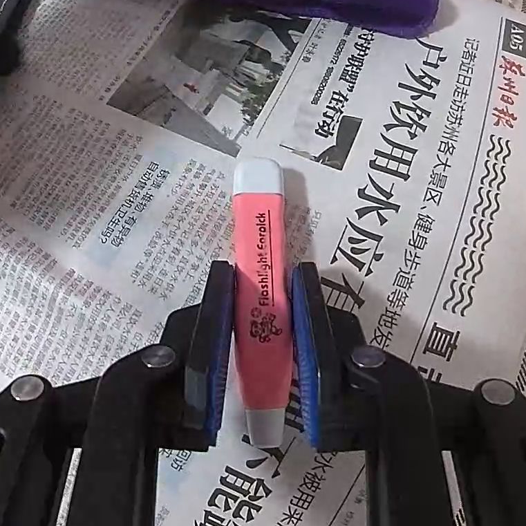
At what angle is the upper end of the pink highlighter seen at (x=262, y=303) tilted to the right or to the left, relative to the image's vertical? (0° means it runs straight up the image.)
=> 2 degrees left
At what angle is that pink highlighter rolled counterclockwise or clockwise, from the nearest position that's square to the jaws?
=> 2 degrees CCW
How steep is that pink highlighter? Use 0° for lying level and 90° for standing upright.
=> 2 degrees
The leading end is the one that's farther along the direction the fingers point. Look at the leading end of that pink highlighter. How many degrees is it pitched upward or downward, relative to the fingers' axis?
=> 50 degrees up
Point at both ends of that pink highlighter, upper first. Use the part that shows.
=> (x=258, y=158) and (x=266, y=447)
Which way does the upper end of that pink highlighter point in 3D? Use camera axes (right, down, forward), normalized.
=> x=-0.03, y=-0.98, z=0.21
